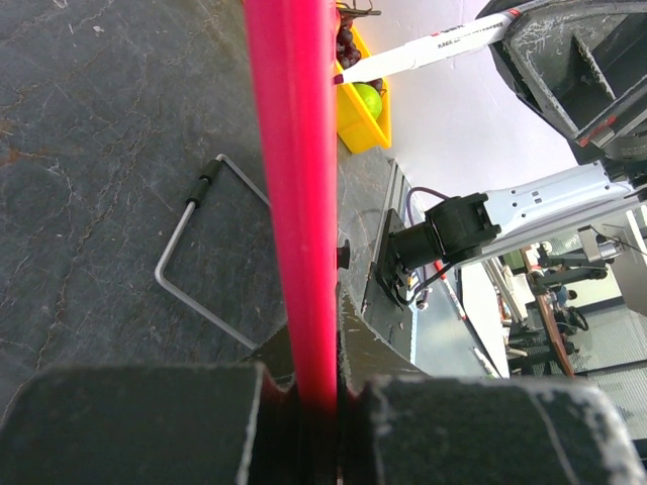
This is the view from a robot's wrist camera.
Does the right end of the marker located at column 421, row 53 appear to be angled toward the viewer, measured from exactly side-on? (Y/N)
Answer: N
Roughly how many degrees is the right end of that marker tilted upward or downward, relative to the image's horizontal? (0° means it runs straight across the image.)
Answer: up by 19°
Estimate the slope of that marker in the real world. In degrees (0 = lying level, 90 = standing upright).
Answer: 55°
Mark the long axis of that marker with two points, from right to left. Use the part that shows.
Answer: column 520, row 19 and column 334, row 82
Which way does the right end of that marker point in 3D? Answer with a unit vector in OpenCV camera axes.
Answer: (0.92, -0.37, 0.12)
